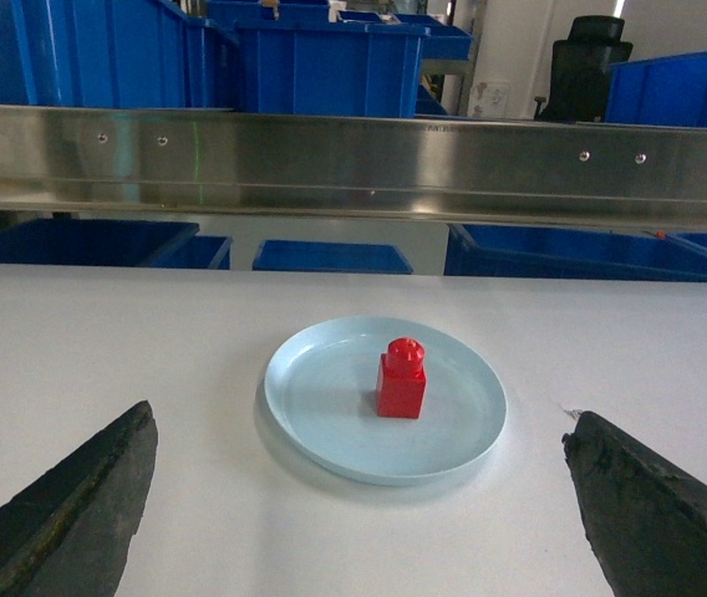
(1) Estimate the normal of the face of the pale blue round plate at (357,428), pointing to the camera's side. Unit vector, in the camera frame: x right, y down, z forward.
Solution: [0.06, -0.85, -0.52]
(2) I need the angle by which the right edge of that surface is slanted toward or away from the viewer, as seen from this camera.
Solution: Away from the viewer by 6°.
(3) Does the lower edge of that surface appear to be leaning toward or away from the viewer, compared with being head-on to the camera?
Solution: Toward the viewer.
